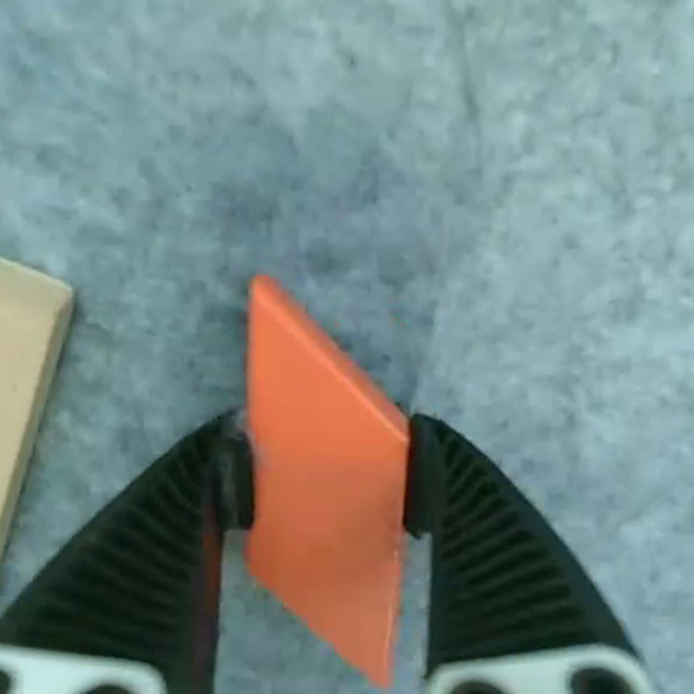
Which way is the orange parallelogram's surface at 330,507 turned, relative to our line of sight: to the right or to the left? left
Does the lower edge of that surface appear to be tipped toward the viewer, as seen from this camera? no
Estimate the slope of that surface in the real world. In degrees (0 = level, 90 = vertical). 13 degrees
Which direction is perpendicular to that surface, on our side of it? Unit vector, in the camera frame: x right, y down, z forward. x=-0.29, y=0.48, z=-0.83
